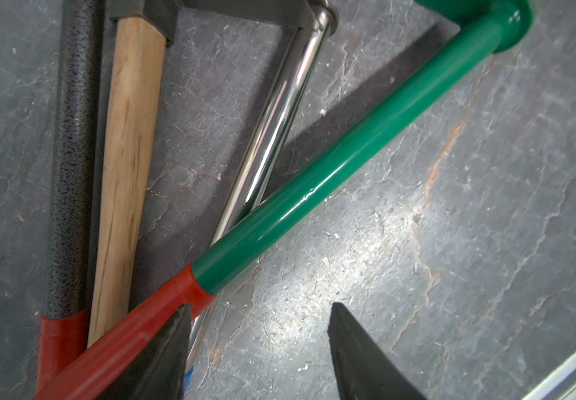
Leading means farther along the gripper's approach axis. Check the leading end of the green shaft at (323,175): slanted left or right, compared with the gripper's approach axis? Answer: Right
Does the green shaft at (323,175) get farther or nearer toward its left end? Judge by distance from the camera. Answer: Nearer
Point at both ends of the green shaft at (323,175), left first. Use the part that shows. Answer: (198,283) and (516,8)
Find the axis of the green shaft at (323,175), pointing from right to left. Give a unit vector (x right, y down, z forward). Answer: x=-0.77, y=0.62, z=-0.14
